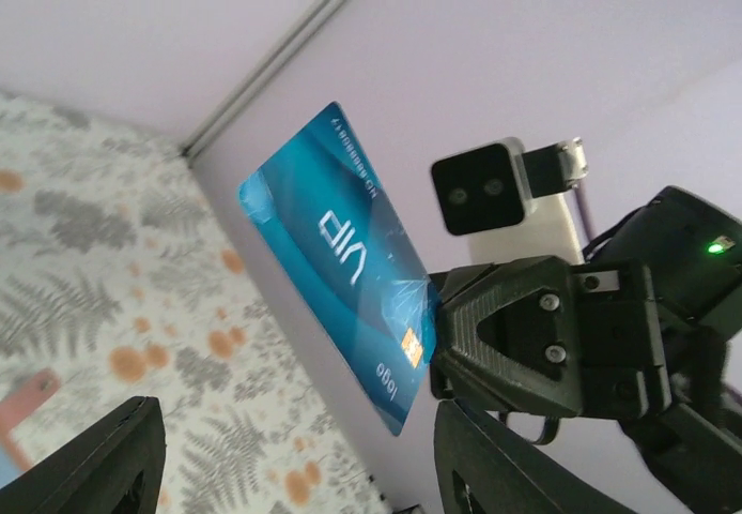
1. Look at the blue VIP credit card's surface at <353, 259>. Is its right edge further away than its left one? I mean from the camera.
Yes.
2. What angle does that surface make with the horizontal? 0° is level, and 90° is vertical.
30°.
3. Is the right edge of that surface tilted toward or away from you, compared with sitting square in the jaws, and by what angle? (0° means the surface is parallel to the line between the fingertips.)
46° away.
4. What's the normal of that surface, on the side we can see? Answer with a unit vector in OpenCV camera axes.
[0.81, -0.14, -0.58]
